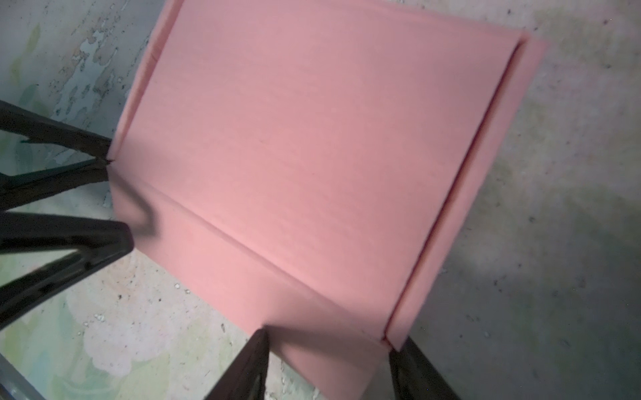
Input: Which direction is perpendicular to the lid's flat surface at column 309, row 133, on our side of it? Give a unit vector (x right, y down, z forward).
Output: [-0.27, -0.13, -0.95]
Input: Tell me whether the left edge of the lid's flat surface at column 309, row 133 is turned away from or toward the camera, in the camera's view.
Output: Away
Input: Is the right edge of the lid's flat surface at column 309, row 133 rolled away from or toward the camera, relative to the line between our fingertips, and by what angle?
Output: Toward by 15°
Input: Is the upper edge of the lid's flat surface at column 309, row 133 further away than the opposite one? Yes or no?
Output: Yes
